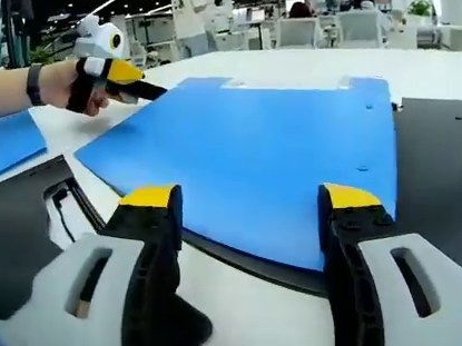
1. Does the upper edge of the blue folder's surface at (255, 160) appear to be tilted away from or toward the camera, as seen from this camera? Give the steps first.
Normal (right, down, forward): x=-0.22, y=-0.74, z=-0.64
Result: Away from the camera
